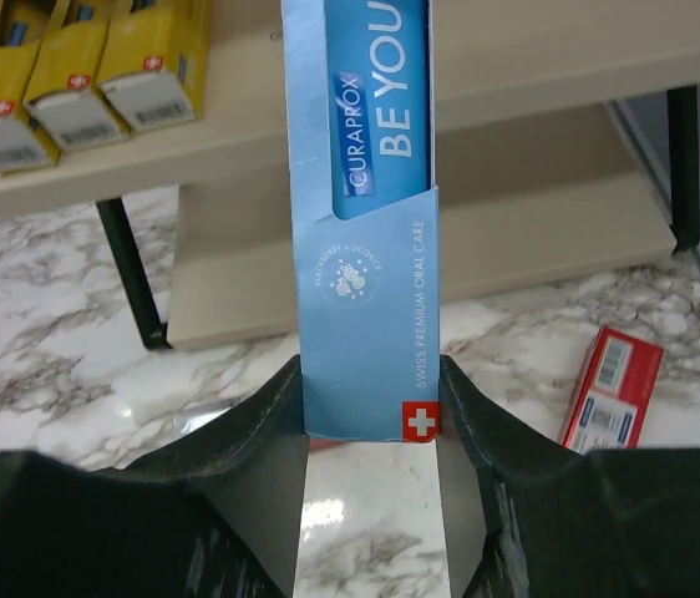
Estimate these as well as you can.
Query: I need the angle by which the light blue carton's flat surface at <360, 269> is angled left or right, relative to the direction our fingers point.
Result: right by 3°
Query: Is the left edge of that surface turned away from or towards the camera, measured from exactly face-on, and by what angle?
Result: away from the camera by 1°
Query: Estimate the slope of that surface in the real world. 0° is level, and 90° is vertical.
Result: 35°
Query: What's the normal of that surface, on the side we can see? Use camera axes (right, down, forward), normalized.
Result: [-0.04, 0.12, -0.99]
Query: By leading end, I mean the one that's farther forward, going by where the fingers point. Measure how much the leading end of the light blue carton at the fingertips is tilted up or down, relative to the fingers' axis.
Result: up by 46°
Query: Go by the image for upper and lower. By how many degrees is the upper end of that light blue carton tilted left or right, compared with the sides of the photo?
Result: left by 3°
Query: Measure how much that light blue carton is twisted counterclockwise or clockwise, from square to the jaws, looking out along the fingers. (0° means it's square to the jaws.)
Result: counterclockwise by 3°
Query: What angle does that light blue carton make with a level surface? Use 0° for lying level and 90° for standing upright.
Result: 33°
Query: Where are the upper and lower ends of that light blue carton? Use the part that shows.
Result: <351, 0> and <375, 441>
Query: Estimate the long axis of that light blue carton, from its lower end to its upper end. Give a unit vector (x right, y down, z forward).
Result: [-0.06, -0.99, -0.09]
